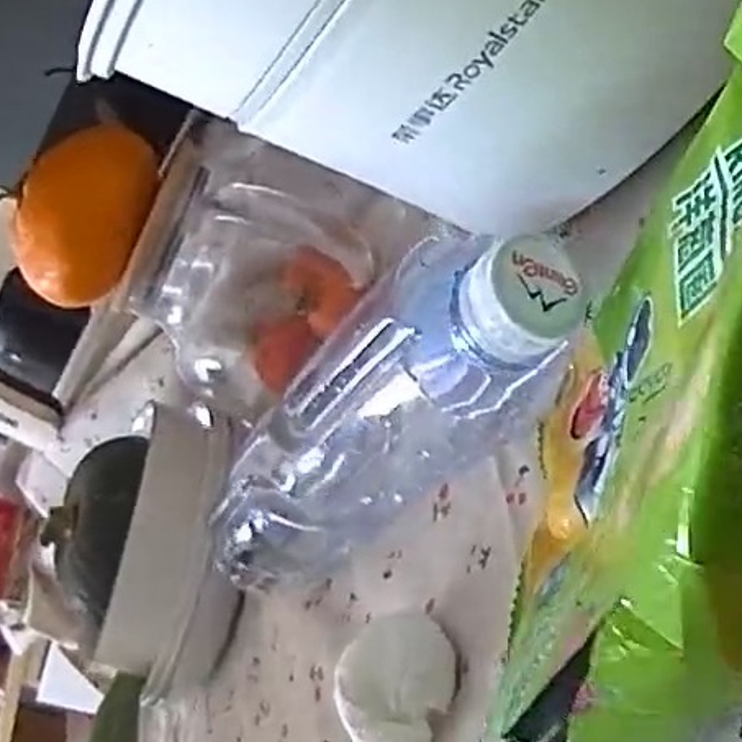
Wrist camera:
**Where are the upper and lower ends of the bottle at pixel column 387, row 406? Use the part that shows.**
column 561, row 240 and column 229, row 585

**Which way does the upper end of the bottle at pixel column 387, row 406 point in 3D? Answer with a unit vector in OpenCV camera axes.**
[0.46, -0.48, -0.75]

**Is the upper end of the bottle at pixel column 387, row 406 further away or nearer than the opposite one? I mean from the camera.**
nearer

